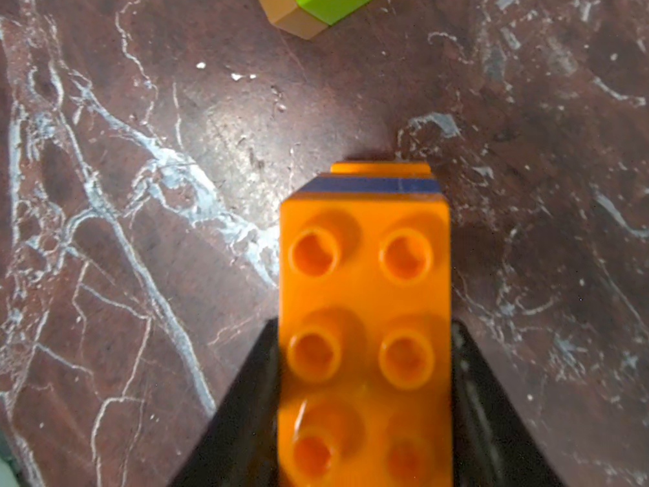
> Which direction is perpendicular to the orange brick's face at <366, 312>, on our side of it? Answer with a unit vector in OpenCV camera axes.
x=-0.15, y=0.19, z=-0.97
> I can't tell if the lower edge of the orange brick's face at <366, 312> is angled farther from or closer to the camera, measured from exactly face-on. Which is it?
Farther from the camera.
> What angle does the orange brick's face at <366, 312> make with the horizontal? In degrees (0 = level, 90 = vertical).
10 deg.
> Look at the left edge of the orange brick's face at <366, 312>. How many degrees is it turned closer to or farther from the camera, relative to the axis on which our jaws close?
Farther from the camera by 3 deg.
